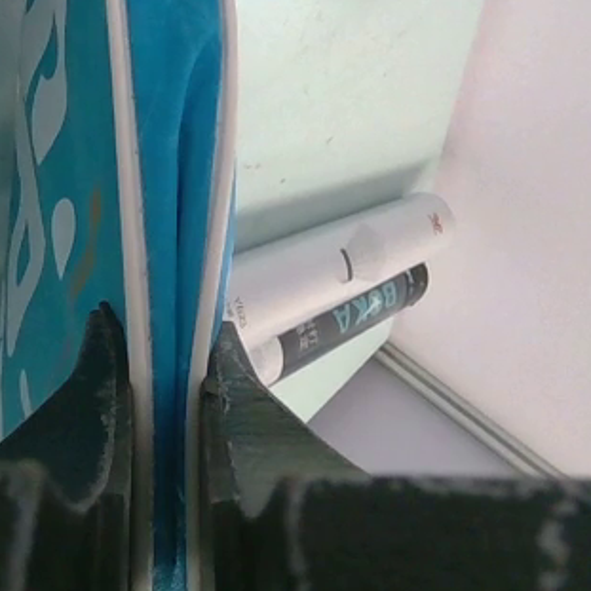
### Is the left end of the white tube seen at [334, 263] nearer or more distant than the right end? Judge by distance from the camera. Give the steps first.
Ends: left [222, 310]; right [451, 214]
Axis, right to left (right, down, forward): (-0.55, 0.25, -0.79)
Result: Nearer

